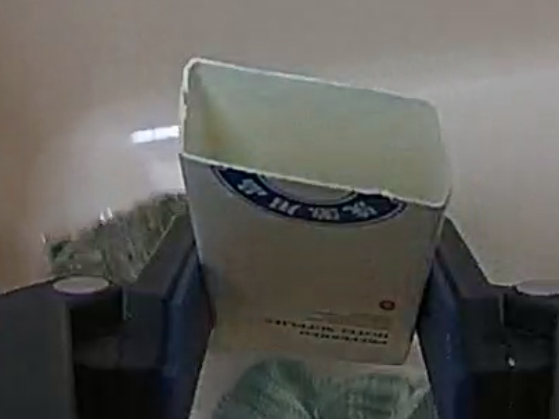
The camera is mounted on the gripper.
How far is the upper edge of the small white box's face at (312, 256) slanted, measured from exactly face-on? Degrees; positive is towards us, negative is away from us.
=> 52
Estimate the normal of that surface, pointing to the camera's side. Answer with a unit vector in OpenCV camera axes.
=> [-0.18, 0.75, -0.64]
